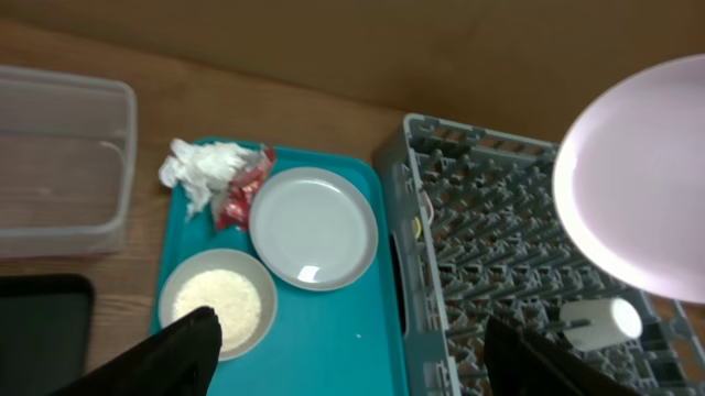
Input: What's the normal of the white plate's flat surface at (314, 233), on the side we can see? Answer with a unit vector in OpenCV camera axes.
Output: (0.38, -0.43, -0.82)
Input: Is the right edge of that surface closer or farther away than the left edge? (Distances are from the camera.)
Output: Farther away
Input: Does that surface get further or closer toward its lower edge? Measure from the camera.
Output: Closer
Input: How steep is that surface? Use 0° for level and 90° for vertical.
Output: 2°
